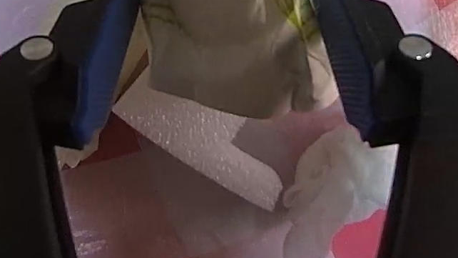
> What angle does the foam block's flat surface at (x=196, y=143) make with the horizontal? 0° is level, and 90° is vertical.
18 degrees.
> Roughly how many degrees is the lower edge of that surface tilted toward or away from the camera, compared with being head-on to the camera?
22 degrees away.
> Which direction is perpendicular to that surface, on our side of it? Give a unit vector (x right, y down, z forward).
(0.20, 0.33, -0.92)
